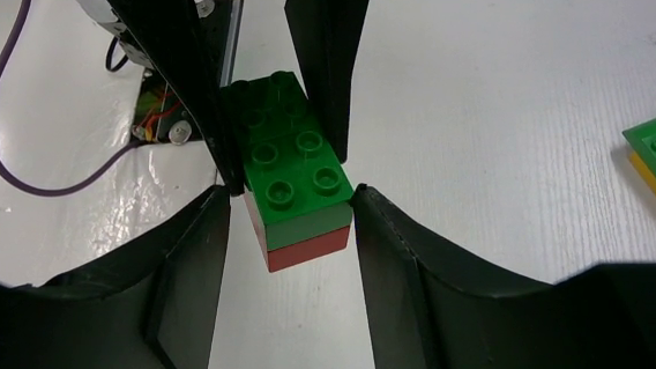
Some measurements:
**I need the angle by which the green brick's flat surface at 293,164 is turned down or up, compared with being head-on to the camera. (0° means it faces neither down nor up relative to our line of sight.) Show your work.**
Normal (right, down, forward): (0.08, -0.52, -0.85)
Result: 34° up

